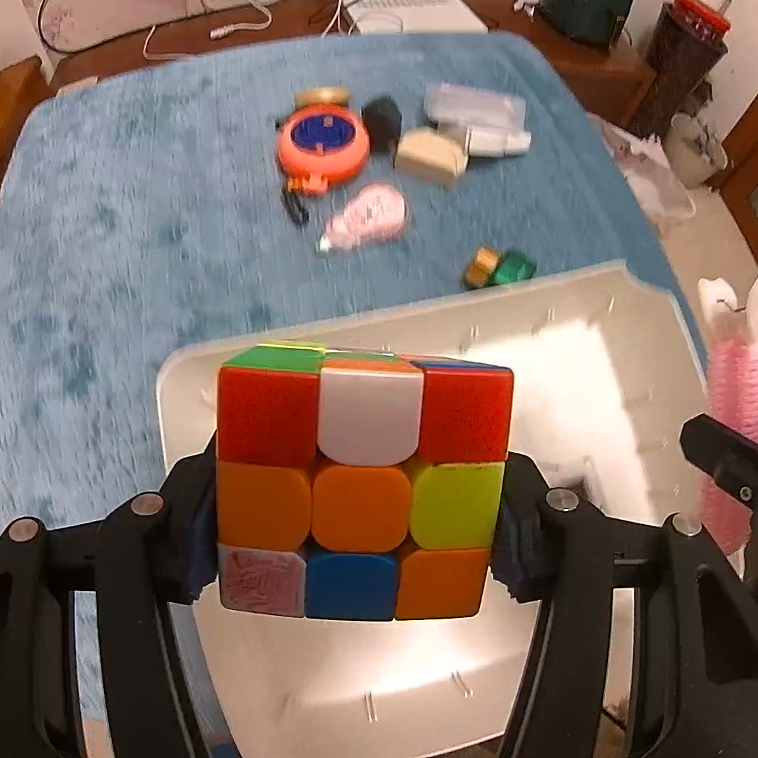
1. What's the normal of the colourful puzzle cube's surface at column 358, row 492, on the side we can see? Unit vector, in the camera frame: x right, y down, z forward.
x=0.11, y=0.14, z=-0.98
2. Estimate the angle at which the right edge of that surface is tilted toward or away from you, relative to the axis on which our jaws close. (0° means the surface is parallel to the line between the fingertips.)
2° away
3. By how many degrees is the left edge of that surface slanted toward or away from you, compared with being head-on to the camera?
4° toward
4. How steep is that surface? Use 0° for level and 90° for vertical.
22°
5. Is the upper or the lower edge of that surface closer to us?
upper
